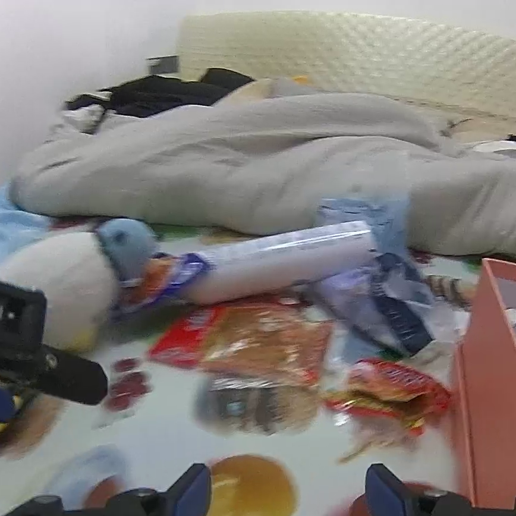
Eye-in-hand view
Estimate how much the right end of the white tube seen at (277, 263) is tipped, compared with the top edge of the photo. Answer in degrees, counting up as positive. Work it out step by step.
Ends: right (374, 238); left (180, 291)
Result: 15
